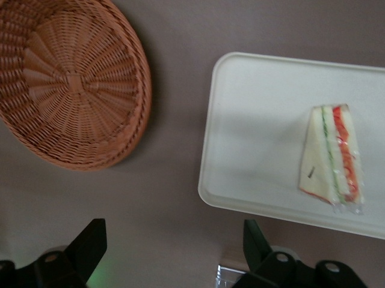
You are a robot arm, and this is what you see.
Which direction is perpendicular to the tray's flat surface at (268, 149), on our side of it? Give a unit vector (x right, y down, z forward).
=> (-0.19, 0.31, -0.93)
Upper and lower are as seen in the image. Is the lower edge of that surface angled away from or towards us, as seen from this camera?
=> away
